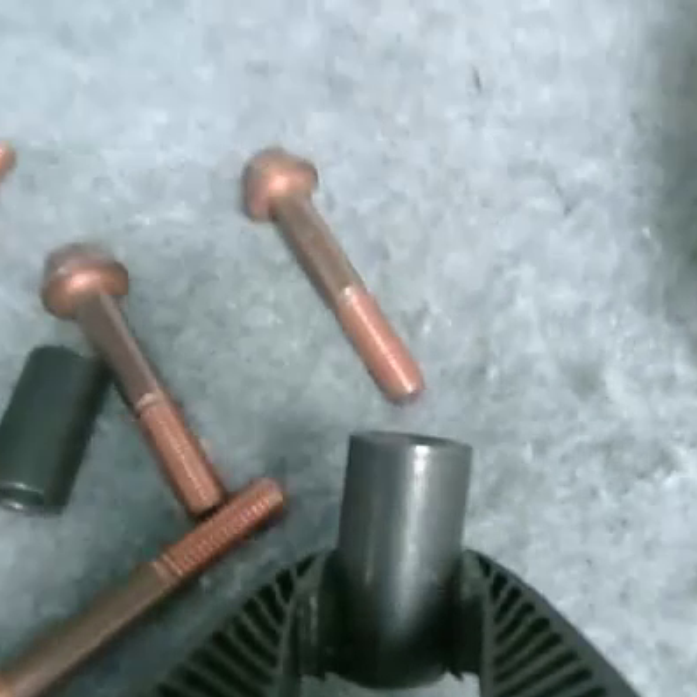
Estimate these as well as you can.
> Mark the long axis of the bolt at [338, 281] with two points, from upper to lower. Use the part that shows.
[258, 152] and [411, 399]
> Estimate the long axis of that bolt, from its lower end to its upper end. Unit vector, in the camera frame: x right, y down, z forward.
[-0.47, -0.78, 0.42]
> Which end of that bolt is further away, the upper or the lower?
Upper.
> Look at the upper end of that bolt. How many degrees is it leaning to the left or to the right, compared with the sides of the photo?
32° left.
